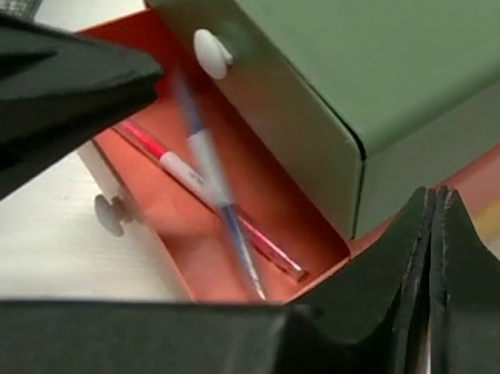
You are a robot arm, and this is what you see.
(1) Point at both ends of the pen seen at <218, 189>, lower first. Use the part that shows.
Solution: <261, 301> and <175, 74>
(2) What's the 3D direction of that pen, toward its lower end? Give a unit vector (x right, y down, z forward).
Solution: (0.32, 0.81, -0.49)
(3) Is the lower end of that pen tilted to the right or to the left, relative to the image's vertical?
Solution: to the right
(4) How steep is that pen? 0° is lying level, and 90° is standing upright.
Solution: 2 degrees
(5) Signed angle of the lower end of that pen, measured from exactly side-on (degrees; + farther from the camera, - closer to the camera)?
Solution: -32
